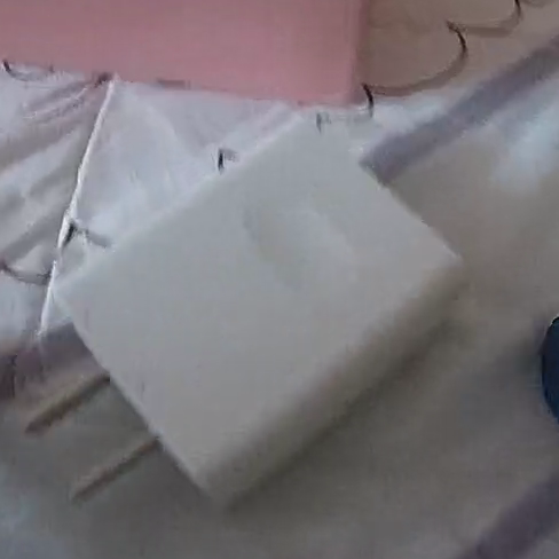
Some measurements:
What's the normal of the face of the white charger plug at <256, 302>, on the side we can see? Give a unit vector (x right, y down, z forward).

(0.02, -0.40, -0.92)

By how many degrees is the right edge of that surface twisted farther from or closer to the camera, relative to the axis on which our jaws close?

Closer by 2°.

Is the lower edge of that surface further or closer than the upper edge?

Closer.

